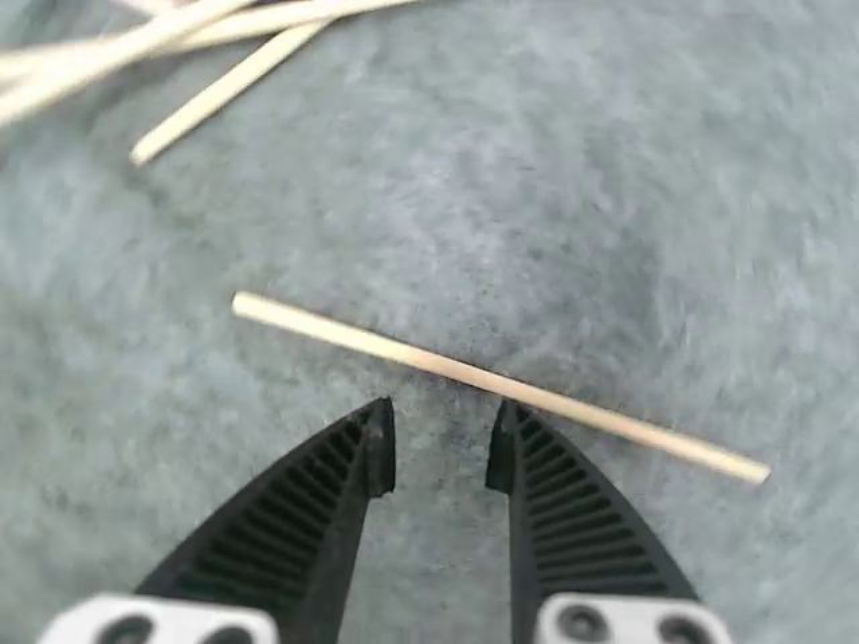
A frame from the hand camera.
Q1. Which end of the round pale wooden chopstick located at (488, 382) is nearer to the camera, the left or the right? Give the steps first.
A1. Ends: right (769, 474); left (233, 299)
Axis, left to right (right, down, forward): [0.92, 0.32, 0.24]
Result: left

